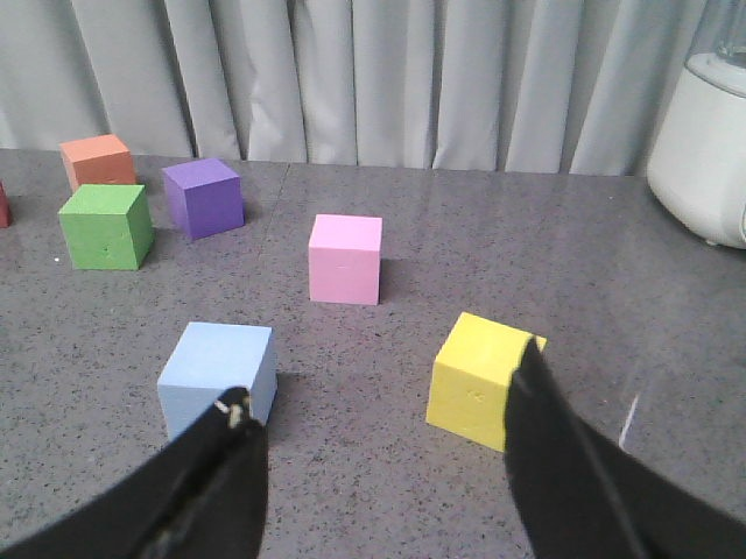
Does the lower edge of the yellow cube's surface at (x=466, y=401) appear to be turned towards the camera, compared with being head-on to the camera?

no

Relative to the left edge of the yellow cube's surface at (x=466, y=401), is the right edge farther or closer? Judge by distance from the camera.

closer

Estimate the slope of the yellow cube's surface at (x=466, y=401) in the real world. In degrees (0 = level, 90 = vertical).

89°

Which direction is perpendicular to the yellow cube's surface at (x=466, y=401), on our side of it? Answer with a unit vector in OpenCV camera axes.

(-0.44, 0.51, -0.74)

